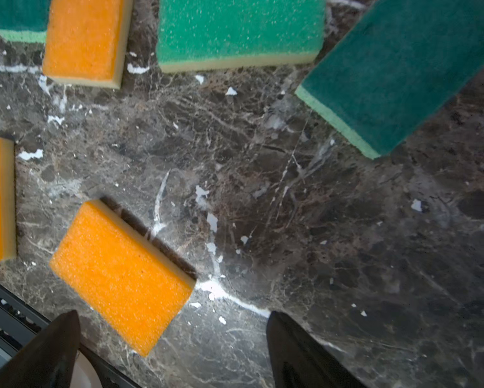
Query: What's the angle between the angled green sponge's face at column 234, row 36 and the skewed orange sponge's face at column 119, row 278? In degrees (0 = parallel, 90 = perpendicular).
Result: 3°
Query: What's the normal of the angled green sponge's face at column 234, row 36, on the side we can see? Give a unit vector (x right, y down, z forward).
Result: x=0.07, y=0.03, z=-1.00
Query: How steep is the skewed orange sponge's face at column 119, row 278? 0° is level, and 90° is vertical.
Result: 1°
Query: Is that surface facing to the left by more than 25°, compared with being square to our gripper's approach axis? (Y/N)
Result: N
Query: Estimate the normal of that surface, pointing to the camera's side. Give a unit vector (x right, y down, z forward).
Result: x=0.08, y=-0.02, z=-1.00
